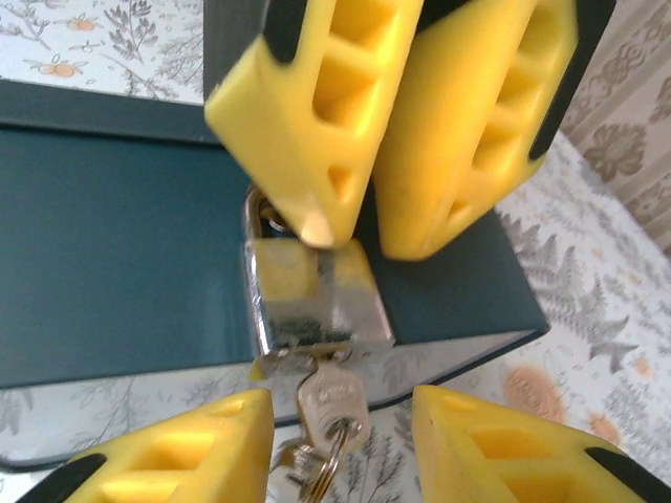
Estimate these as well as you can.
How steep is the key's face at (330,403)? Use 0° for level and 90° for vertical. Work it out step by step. Normal (right, down, forward): (0.30, -0.16, -0.94)
Up: (0.33, -0.54, -0.77)
Result: 24 degrees
